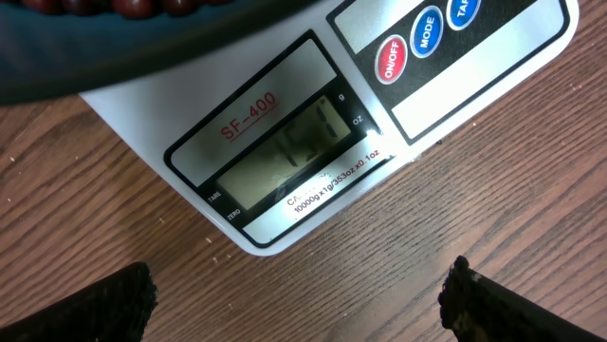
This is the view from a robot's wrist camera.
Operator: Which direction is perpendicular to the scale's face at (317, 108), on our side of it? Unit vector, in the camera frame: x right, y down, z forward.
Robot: (0.10, 0.39, -0.92)
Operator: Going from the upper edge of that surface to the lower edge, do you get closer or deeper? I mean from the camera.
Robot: Deeper
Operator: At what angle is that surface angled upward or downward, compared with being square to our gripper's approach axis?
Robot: Up by 3 deg
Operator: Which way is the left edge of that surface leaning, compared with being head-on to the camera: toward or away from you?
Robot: Toward
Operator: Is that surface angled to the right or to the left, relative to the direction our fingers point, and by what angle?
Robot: Right by 6 deg
